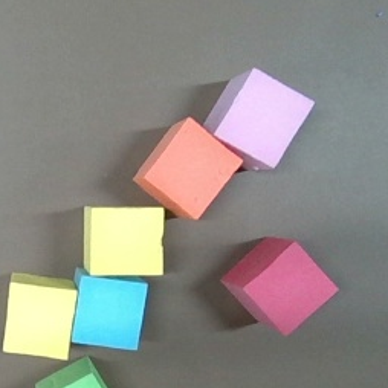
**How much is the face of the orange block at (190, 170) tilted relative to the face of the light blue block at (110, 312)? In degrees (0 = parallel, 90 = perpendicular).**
1°.

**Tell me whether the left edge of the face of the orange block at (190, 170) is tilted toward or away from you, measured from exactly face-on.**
Toward me.

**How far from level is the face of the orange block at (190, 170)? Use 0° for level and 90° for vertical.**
1°.

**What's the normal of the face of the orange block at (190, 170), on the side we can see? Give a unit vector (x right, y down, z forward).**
[0.27, 0.02, -0.96]

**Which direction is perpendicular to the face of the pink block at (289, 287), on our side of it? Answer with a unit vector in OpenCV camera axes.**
[0.27, -0.01, -0.96]

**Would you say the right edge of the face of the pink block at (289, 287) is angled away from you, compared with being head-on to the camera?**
Yes.

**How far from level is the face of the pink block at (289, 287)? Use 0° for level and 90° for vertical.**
1°.

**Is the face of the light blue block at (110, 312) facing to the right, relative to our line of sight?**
Yes.

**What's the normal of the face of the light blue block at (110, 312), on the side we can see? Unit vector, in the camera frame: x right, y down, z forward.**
[0.27, 0.00, -0.96]

